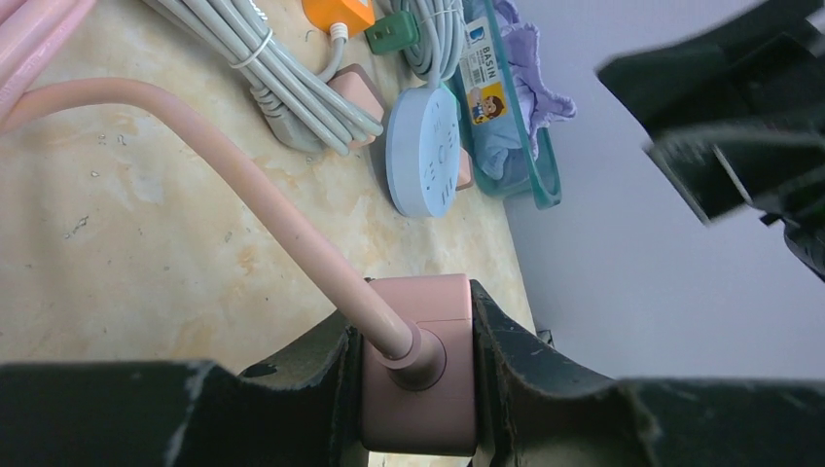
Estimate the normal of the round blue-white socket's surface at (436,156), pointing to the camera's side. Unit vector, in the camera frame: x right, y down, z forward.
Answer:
[0.93, 0.08, -0.36]
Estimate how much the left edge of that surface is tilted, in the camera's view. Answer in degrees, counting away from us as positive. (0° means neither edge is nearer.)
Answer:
-71
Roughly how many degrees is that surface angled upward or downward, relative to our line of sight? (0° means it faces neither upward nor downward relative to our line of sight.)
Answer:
down by 4°
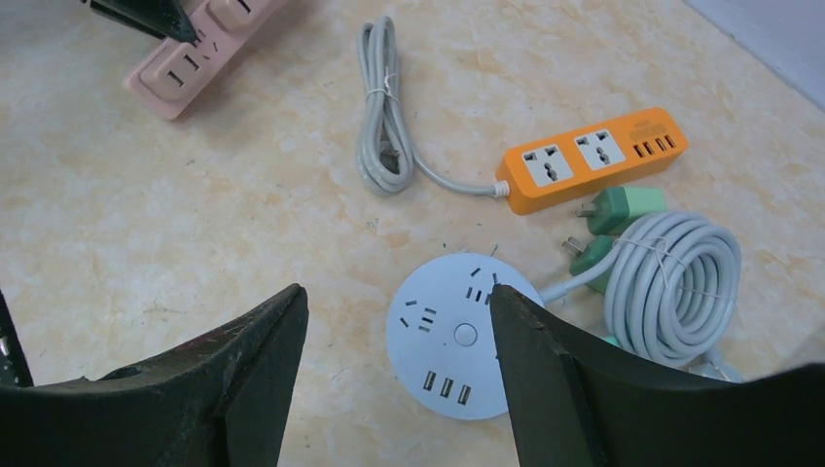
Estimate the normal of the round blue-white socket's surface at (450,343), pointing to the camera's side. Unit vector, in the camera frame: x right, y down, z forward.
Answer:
[-0.19, -0.16, -0.97]
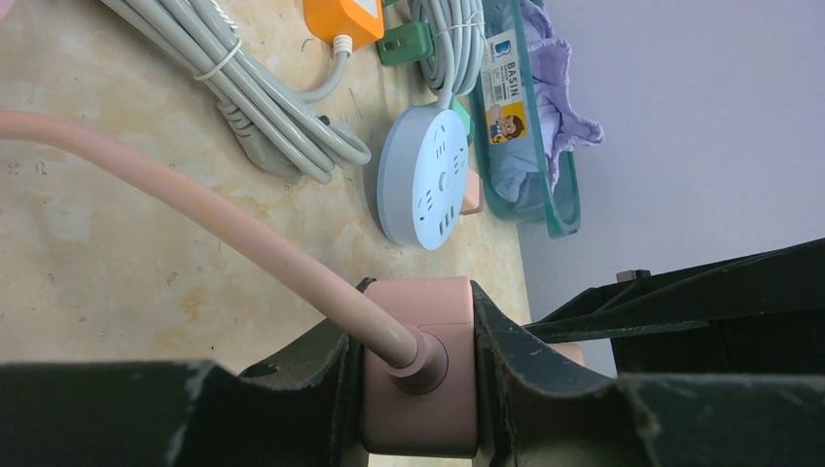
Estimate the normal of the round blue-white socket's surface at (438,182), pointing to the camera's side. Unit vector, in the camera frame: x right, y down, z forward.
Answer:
[0.89, 0.17, -0.42]
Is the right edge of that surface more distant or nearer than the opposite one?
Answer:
more distant
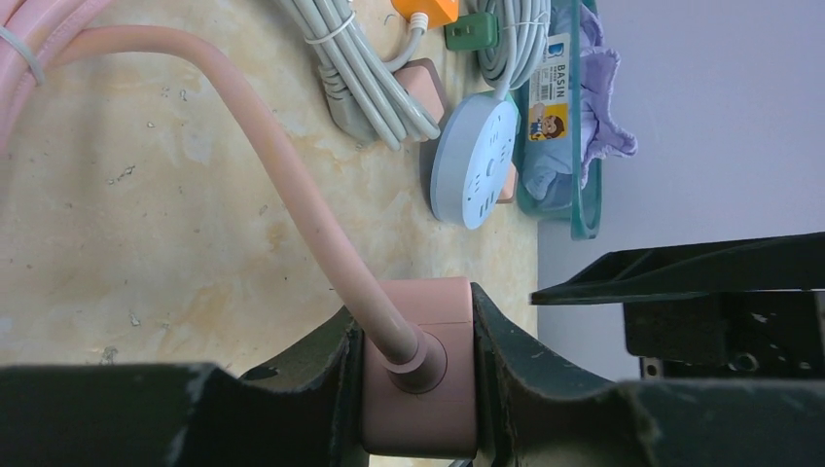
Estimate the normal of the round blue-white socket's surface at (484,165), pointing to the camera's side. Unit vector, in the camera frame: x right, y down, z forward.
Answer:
[0.86, 0.30, -0.42]
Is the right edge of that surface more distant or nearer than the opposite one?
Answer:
more distant
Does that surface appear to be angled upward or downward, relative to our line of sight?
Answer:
down
